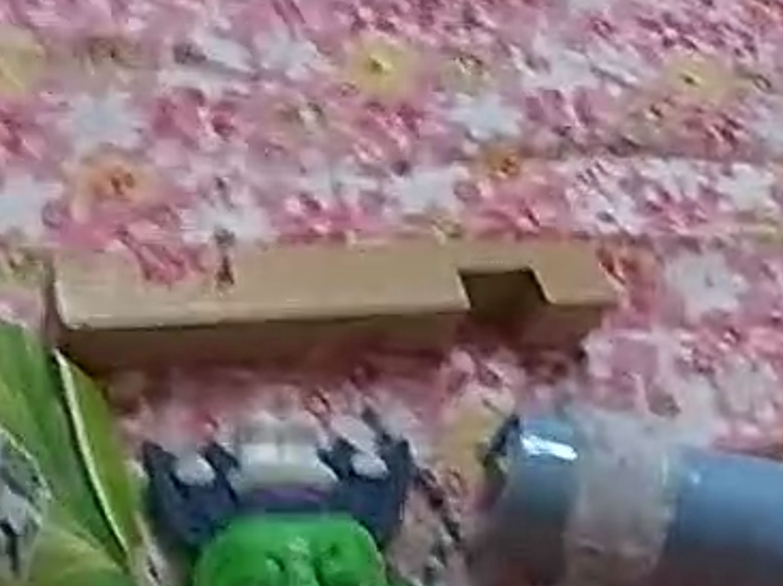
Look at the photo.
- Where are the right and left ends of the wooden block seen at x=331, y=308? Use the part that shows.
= x=616, y=281 and x=46, y=337
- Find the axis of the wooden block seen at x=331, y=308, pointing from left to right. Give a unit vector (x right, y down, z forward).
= [0.90, -0.08, 0.43]
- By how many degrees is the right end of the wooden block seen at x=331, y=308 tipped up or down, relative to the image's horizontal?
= 6° up
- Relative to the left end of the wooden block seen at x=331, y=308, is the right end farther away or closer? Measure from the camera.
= farther away
